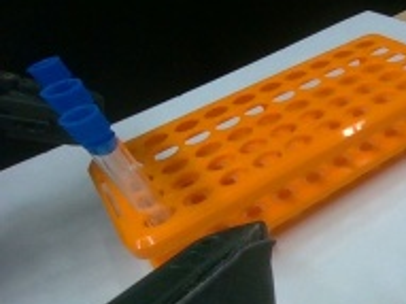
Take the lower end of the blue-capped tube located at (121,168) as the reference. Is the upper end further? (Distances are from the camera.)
no
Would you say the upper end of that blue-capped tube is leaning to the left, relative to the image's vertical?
yes
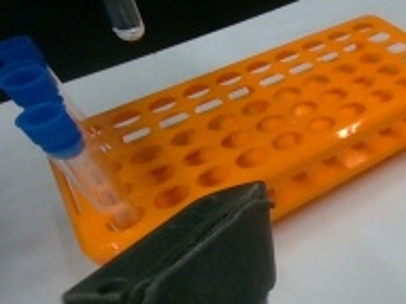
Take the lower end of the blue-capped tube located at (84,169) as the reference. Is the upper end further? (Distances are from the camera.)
no
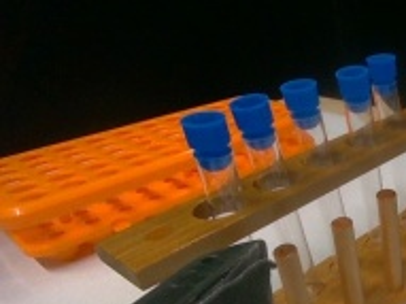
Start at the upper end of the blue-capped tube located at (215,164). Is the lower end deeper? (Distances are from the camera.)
yes
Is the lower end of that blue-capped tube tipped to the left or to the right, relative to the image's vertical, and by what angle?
15° right
